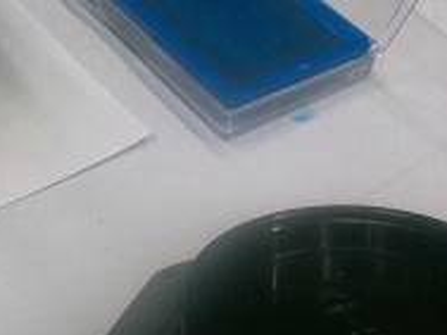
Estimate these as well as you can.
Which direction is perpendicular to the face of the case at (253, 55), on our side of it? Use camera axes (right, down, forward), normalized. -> [0.11, -0.69, -0.72]
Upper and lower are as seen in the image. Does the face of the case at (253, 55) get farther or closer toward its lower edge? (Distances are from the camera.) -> closer
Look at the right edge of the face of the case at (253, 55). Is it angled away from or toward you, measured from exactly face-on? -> away
